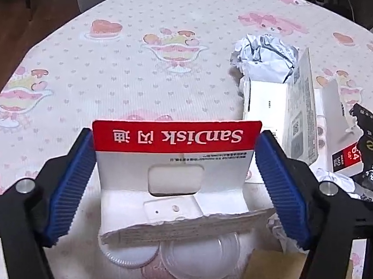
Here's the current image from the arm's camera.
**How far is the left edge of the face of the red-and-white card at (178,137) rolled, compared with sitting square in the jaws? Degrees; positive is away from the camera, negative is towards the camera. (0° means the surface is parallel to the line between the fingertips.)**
-4

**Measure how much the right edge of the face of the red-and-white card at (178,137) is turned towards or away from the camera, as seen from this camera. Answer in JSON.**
{"direction": "away", "degrees": 6}

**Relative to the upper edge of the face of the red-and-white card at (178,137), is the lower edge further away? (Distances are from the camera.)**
yes

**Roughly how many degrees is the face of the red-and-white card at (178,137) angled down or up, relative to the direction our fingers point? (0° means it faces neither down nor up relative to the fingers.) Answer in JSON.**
{"direction": "down", "degrees": 4}

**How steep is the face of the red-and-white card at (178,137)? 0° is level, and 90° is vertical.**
68 degrees

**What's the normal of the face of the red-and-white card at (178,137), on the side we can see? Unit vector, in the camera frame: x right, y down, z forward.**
x=0.11, y=0.58, z=-0.80

